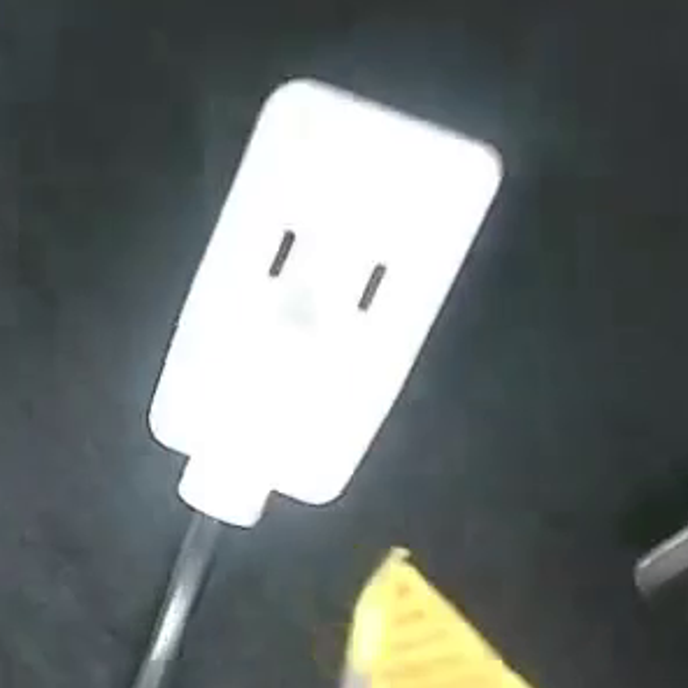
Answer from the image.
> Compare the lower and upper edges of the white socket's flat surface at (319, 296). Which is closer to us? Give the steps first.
Normal (right, down, forward): [0.07, 0.26, -0.96]
Result: upper
